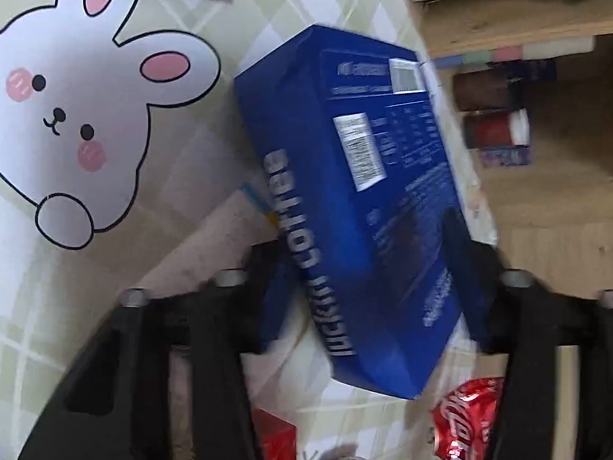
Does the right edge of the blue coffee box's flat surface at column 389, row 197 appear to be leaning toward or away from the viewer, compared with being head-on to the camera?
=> away
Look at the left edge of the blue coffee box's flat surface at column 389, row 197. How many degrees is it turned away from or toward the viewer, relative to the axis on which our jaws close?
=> 56 deg toward
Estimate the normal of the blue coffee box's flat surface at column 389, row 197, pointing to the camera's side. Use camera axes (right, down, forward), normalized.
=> (0.72, -0.06, -0.69)
